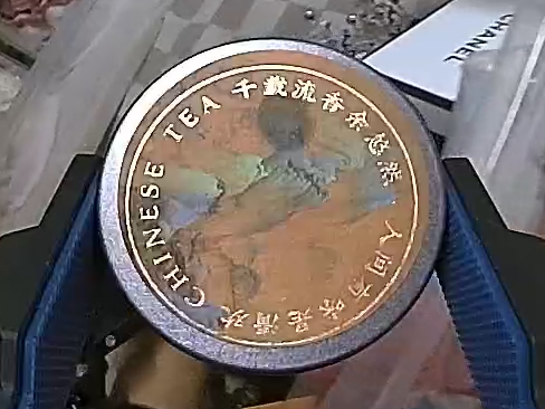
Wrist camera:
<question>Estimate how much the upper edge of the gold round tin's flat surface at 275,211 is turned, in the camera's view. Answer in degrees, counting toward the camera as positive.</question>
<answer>-11</answer>
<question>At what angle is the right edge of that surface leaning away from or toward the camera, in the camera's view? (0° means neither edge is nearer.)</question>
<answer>Away from the camera by 1°</answer>
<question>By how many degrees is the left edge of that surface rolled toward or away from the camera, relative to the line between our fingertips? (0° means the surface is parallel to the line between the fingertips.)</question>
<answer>Toward the camera by 1°</answer>
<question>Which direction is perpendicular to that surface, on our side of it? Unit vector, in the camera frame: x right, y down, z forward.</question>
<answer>x=0.01, y=-0.21, z=-0.98</answer>
